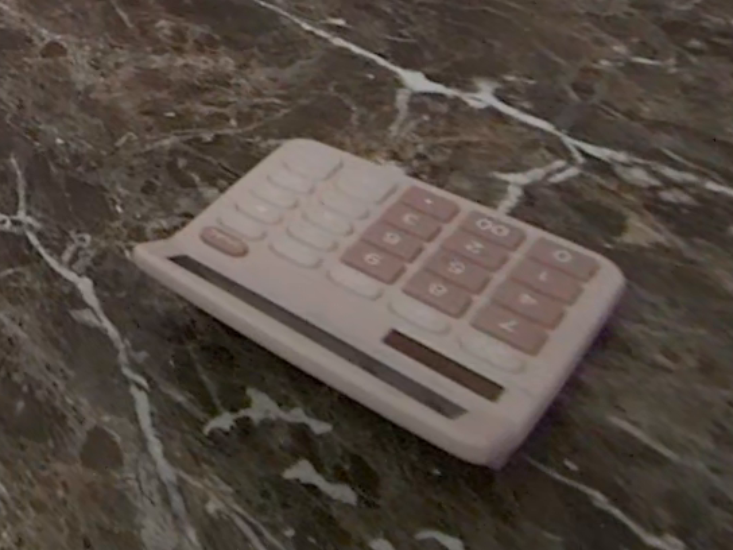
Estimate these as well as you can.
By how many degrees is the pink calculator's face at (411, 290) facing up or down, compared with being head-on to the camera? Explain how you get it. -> Normal (right, down, forward): [0.14, -0.78, -0.61]
Result: 52° up
